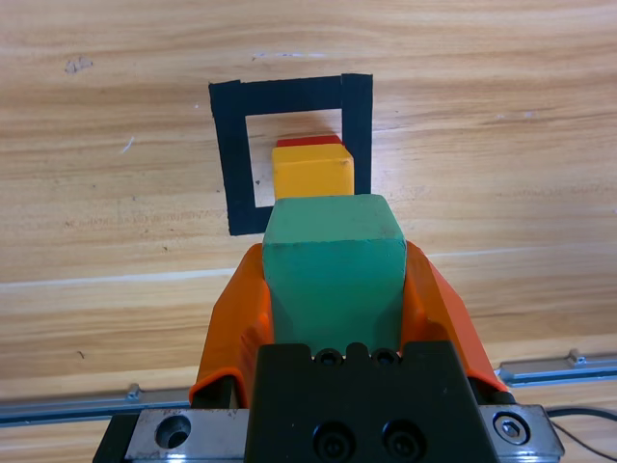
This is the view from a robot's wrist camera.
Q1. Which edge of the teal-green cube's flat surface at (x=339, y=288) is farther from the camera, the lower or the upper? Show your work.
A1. Normal (right, down, forward): (-0.01, 0.35, -0.94)
Result: Lower

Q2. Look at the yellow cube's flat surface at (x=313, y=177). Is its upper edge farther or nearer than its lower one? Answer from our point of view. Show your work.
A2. Normal (right, down, forward): (0.07, 0.38, -0.92)
Result: Nearer

